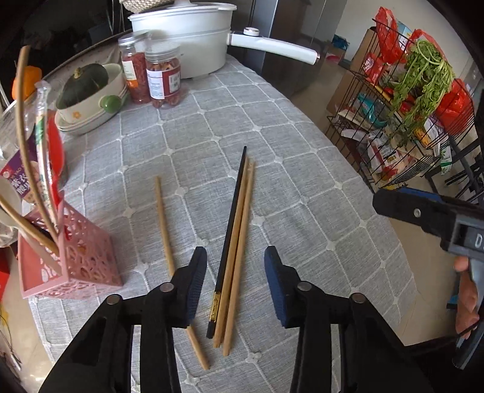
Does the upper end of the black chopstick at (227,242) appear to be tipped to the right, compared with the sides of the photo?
yes
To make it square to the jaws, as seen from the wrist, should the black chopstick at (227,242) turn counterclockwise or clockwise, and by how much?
turn it 13° CCW
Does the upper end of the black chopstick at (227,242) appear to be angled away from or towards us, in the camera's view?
away
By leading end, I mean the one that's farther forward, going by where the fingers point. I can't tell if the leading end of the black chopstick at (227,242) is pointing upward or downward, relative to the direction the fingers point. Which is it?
up
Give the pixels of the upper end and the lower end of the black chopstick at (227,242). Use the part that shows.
(245,146) and (209,338)
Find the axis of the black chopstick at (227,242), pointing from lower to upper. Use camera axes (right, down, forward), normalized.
[0.15, -0.85, 0.51]
